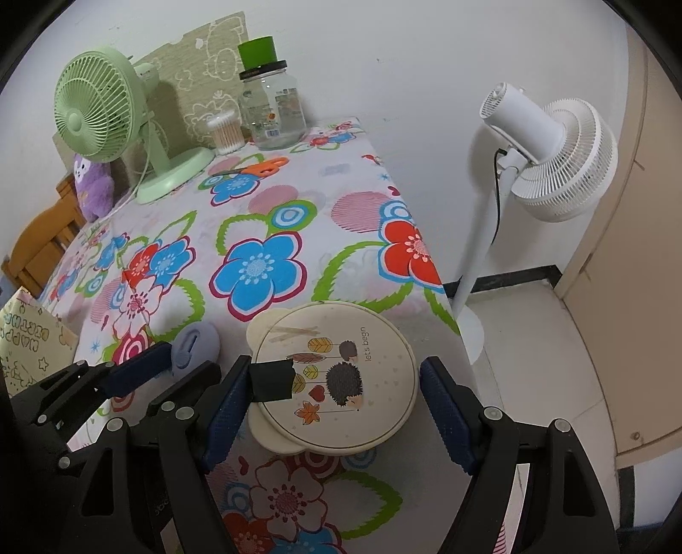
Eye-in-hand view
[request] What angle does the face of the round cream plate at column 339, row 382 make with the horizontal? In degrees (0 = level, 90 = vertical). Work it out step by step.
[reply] Normal (right, down, forward): x=0.11, y=-0.68, z=-0.73
Up: x=-0.13, y=-0.65, z=-0.75
Result: 14°
